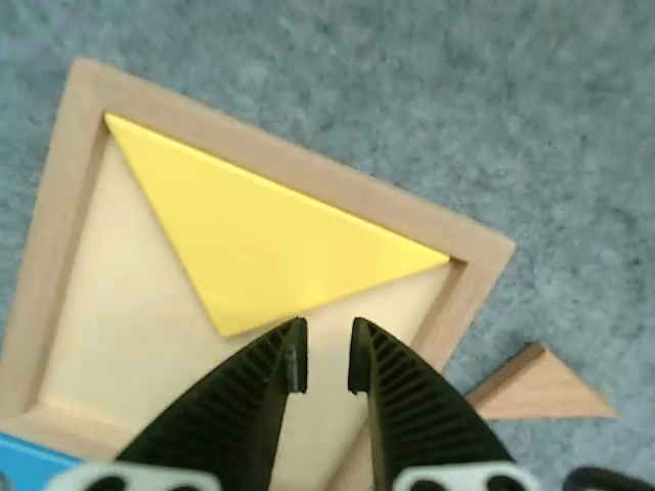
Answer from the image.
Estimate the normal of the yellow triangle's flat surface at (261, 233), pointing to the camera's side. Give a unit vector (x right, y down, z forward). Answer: (-0.03, 0.32, -0.95)
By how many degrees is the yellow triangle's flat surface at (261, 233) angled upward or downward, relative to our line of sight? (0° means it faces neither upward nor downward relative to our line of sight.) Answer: Down by 17°.
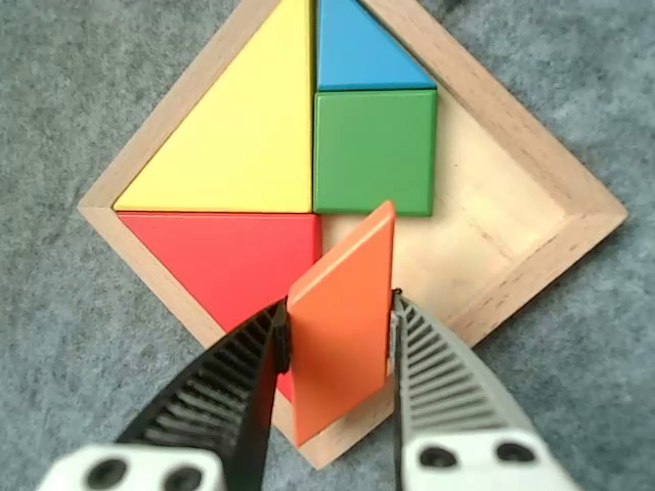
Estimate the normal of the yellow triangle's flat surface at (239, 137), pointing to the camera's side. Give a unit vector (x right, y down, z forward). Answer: (-0.21, 0.10, -0.97)
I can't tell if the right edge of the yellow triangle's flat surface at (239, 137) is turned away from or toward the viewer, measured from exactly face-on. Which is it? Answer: Toward.
